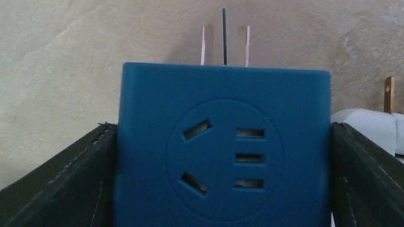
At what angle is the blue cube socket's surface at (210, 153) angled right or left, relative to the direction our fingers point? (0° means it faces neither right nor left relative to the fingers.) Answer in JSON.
{"direction": "right", "degrees": 3}
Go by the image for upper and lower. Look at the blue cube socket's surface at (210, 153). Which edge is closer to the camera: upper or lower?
Upper.
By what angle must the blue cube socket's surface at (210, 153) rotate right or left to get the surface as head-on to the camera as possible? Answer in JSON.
{"turn": "none", "degrees": 0}
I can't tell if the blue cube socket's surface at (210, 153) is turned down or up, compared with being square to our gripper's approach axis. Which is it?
Up.
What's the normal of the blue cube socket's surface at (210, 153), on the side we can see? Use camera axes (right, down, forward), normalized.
x=-0.03, y=0.08, z=-1.00
